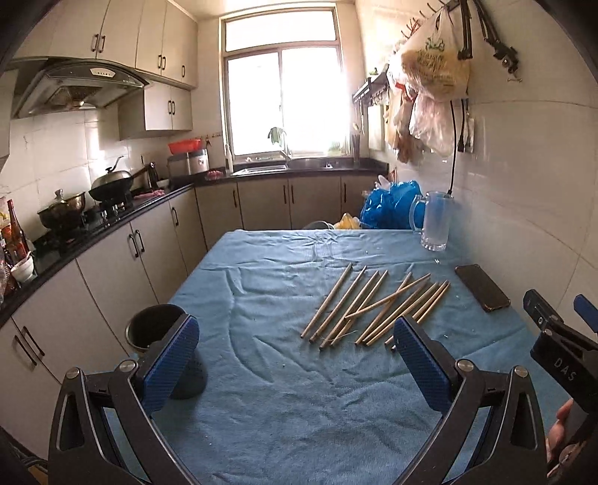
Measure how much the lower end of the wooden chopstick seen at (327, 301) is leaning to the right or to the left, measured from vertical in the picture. To the left by 34°.
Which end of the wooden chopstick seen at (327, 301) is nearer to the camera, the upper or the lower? The lower end.
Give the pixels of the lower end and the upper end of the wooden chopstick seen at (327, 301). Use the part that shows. (301, 338) and (351, 263)
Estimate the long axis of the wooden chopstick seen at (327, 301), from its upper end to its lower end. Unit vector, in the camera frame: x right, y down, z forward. x=-0.48, y=0.39, z=-0.79
